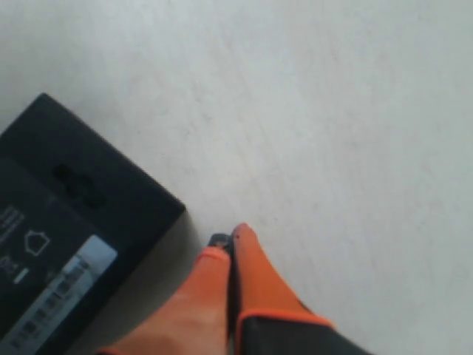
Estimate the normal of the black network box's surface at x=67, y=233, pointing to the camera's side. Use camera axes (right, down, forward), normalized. (0.17, -0.04, -0.98)
